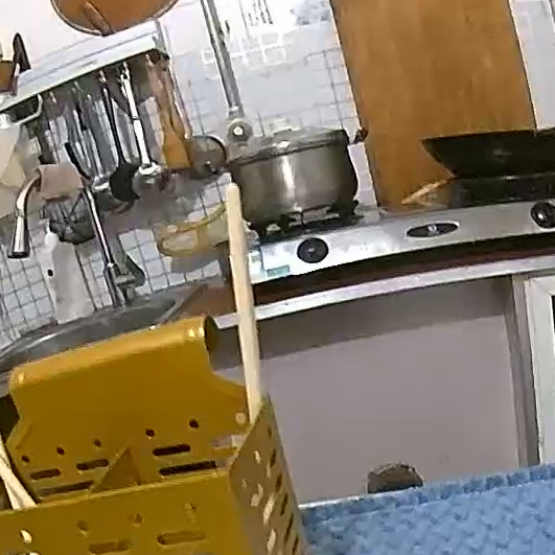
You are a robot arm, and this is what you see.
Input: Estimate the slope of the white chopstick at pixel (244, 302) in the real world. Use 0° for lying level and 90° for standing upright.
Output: 76°
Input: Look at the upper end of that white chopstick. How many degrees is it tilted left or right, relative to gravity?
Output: 8° right
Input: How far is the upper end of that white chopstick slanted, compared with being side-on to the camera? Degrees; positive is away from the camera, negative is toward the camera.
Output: 0
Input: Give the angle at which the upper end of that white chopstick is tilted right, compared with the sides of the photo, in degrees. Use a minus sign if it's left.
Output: -6
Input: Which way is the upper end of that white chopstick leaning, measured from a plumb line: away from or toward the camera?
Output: away
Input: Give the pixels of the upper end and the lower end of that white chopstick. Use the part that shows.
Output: (231, 182) and (258, 422)
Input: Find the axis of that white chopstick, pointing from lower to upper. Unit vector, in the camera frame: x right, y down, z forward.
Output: x=-0.11, y=-0.99, z=0.04
